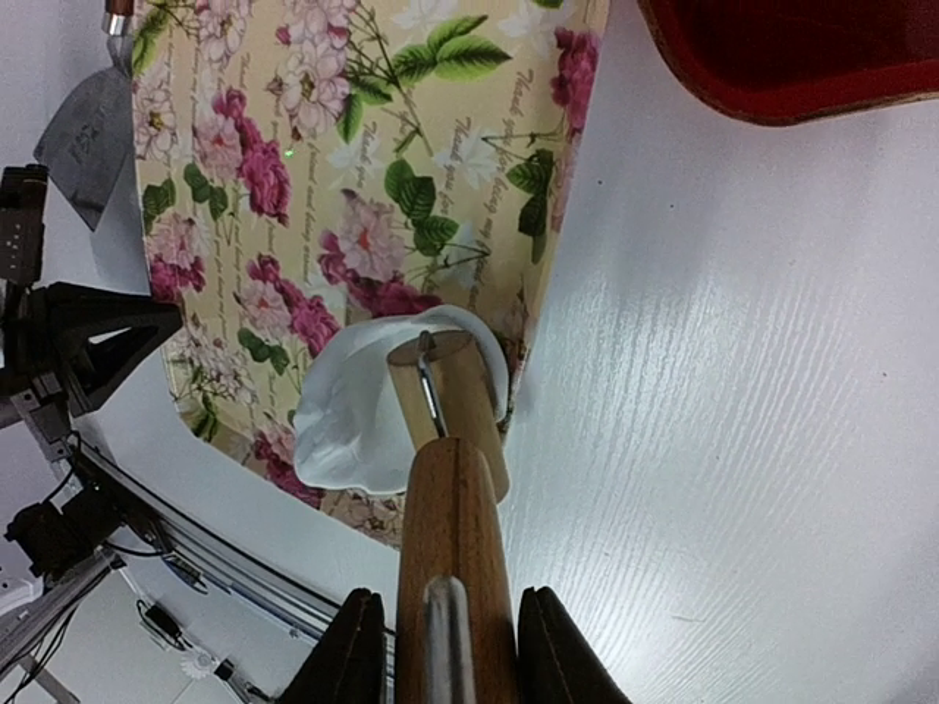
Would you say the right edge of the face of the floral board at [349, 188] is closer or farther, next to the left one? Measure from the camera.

closer

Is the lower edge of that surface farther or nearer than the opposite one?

farther

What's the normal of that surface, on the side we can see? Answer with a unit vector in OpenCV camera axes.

[-0.37, 0.46, -0.81]

